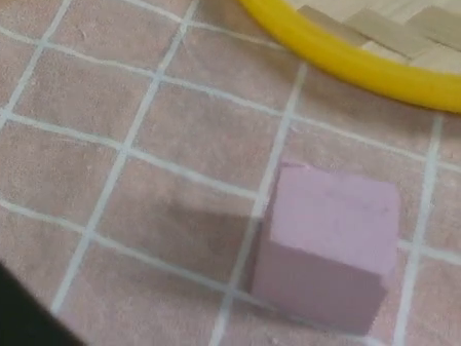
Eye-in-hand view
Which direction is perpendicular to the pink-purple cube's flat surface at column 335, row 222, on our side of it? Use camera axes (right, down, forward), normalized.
[0.17, -0.63, -0.76]
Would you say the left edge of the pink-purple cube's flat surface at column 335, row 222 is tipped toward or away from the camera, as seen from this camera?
toward
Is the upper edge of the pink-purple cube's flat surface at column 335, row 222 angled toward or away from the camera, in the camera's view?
away
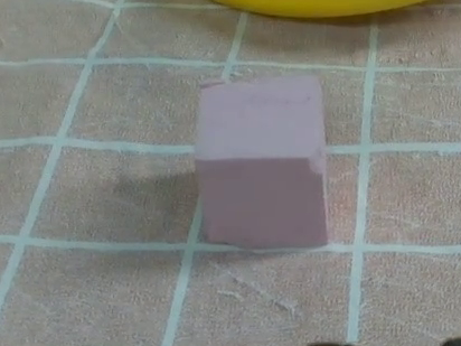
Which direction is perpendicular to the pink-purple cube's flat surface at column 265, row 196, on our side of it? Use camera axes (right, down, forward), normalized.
[-0.11, 0.69, -0.72]
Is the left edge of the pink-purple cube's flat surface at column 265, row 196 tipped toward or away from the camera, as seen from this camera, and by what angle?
7 degrees away
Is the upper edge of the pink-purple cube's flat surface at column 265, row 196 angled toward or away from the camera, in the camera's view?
toward
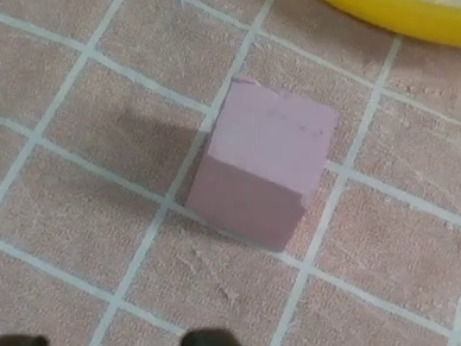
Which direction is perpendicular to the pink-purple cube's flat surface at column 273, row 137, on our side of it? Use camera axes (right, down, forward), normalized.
[0.25, -0.53, -0.81]
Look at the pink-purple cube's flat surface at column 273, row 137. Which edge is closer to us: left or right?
left
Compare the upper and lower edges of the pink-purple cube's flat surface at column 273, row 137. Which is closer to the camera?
lower
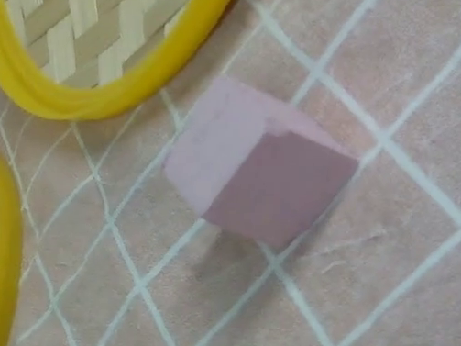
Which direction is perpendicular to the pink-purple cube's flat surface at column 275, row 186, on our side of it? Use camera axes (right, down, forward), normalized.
[0.39, 0.52, -0.76]
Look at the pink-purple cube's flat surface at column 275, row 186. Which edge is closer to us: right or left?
left
